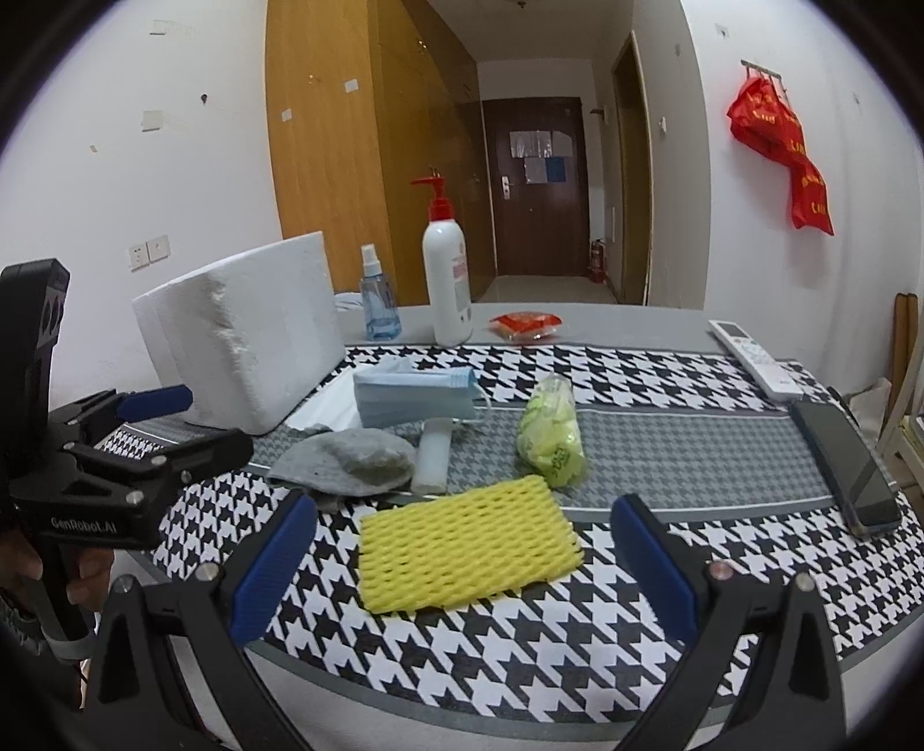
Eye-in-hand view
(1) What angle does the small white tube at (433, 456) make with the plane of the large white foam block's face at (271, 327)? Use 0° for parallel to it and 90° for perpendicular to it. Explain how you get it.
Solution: Ends: upper (439, 417); lower (426, 496)
Axis, lower to upper (right, down, forward): (0.06, -0.54, 0.84)
Other normal: (0.97, 0.03, -0.24)
Result: 10°
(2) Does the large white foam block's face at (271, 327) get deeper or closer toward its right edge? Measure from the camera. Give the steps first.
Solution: Normal (right, down, forward): (0.97, 0.03, -0.24)
Result: Deeper
